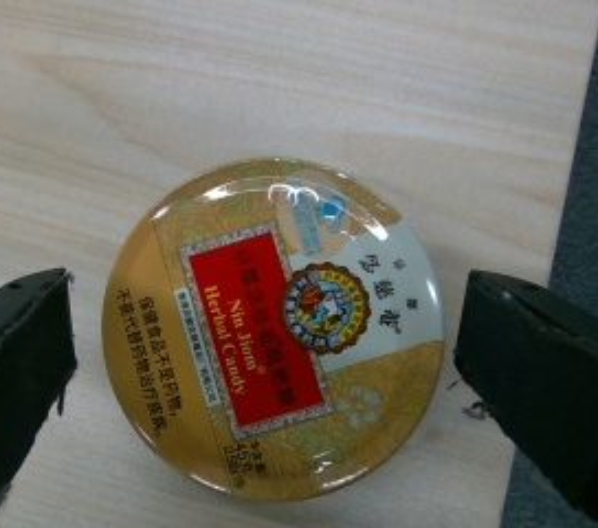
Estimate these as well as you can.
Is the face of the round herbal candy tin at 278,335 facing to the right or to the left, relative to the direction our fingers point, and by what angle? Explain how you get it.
Normal (right, down, forward): x=0.10, y=-0.04, z=-0.99
Fingers: x=-0.15, y=-0.31, z=0.94
Result: Left by 4 deg.
